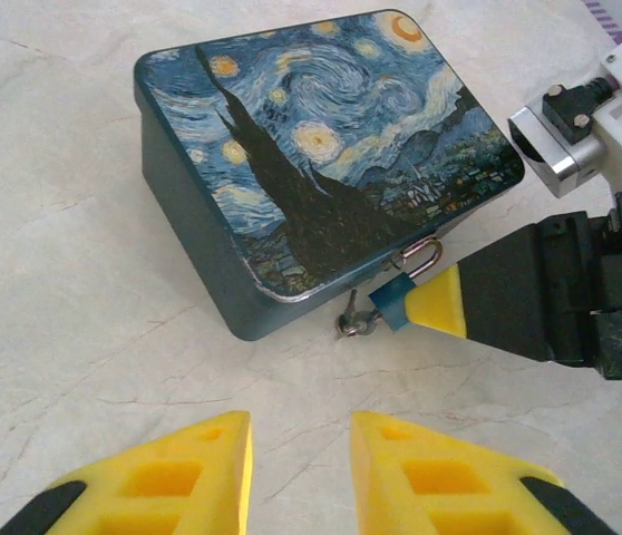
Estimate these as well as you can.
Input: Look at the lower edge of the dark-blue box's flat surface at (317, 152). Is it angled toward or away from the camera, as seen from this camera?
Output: Toward the camera.
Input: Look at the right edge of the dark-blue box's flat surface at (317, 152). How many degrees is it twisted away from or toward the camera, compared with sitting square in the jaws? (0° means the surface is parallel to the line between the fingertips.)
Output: Away from the camera by 15 degrees.
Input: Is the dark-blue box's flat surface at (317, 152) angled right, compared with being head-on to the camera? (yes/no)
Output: Yes.
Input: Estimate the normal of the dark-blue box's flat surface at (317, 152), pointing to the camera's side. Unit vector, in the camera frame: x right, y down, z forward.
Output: [0.29, -0.40, -0.87]
